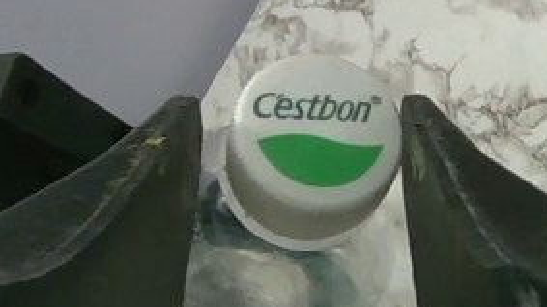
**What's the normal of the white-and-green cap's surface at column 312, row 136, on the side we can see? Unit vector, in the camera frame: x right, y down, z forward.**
(0.14, -0.30, -0.94)

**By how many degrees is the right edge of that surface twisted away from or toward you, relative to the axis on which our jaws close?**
Away from me by 12 degrees.

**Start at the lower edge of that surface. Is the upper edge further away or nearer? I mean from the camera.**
Further away.

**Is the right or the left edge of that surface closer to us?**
The left edge.

